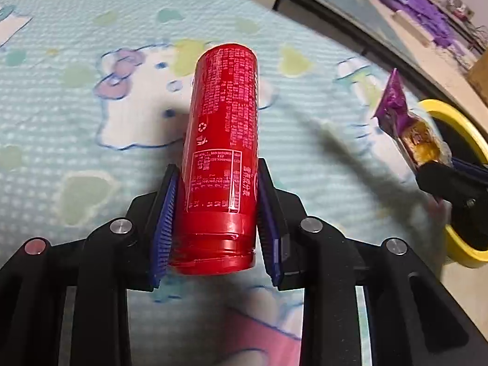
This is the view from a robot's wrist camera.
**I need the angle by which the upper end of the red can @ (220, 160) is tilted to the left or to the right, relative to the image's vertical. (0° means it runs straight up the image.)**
5 deg to the right

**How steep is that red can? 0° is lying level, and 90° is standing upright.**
11 deg

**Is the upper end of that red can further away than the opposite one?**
Yep

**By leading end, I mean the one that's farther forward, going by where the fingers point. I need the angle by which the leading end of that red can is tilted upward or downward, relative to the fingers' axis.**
43 deg upward

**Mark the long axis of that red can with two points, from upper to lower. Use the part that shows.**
(230, 43) and (208, 276)

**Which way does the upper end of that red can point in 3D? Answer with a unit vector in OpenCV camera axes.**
[0.05, -0.96, 0.28]

